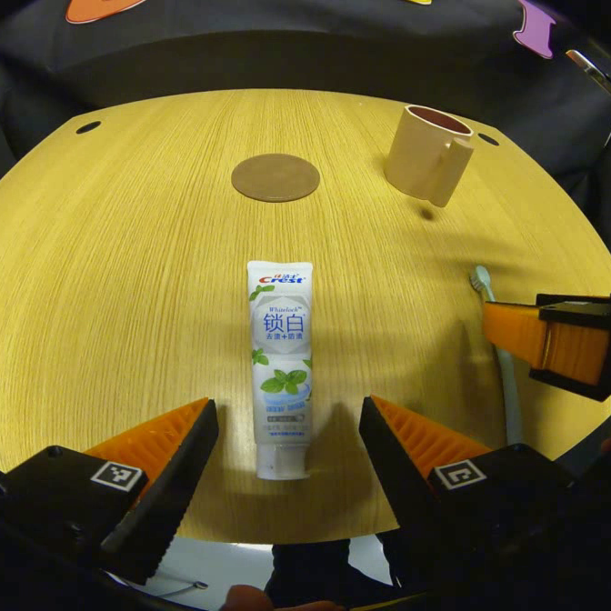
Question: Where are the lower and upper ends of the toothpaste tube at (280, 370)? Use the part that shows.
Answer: (285, 480) and (278, 260)

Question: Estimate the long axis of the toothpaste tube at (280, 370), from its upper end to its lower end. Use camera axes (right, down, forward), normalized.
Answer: [0.06, 0.89, -0.45]

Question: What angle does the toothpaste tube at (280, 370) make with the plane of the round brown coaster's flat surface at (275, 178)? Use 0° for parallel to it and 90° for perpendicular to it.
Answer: 2°

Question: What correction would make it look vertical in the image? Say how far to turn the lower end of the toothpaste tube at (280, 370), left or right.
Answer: Turn it left by 2°

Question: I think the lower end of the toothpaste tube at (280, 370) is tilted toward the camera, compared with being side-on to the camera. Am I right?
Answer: Yes

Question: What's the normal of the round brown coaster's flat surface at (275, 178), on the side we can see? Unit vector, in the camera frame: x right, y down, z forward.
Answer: [0.10, -0.43, -0.90]

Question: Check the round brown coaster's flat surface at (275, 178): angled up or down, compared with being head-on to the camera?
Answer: Up

